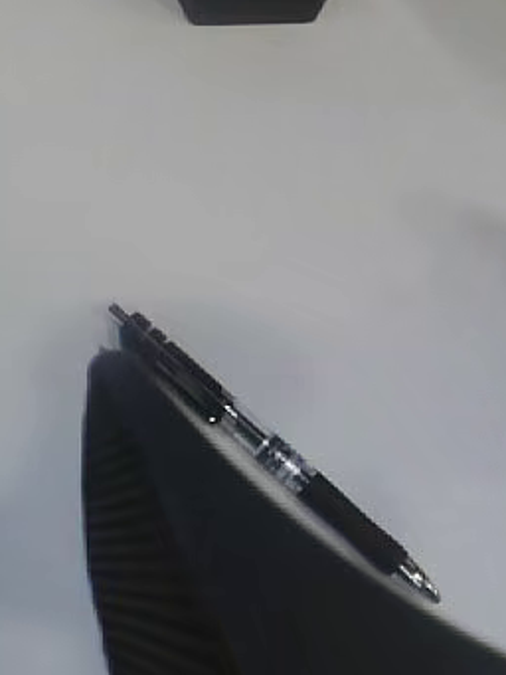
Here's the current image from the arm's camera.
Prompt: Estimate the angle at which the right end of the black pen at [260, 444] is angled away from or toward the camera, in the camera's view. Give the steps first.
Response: Ends: right [439, 601]; left [107, 310]
Axis, left to right (right, down, forward): (0.76, 0.64, -0.07)
Result: 0°

